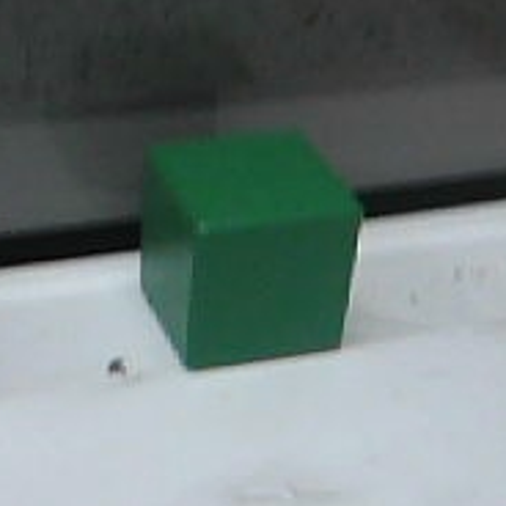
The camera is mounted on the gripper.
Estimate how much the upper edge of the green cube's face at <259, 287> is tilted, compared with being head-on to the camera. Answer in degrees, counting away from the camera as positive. -34
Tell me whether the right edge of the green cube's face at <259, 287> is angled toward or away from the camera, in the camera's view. Away
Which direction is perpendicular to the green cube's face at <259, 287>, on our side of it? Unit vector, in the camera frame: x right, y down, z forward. x=0.31, y=0.51, z=-0.80
